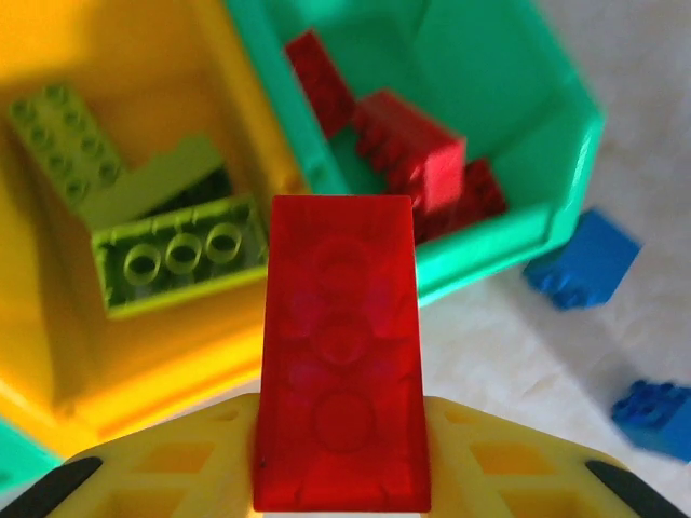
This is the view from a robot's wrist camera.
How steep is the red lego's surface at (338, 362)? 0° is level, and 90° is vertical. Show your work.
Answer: Normal (right, down, forward): x=0.04, y=-0.35, z=-0.94
Up: x=0.15, y=-0.20, z=-0.97
Result: 11°
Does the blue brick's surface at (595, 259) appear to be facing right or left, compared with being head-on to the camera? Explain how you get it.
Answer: Normal (right, down, forward): x=0.13, y=-0.20, z=-0.97
Result: Right
